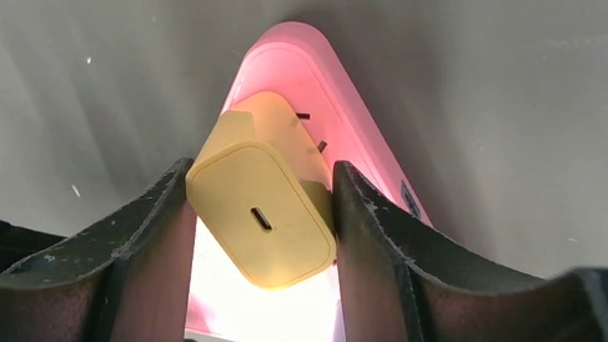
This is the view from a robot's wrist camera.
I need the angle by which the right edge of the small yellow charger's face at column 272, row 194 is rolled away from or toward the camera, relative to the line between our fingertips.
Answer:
Toward the camera by 4 degrees
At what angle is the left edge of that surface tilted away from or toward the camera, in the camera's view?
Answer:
Away from the camera by 4 degrees
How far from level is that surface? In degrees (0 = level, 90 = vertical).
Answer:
21 degrees
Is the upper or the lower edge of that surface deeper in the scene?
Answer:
The lower edge
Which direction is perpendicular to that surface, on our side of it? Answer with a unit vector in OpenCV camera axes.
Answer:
[-0.01, 0.48, -0.88]
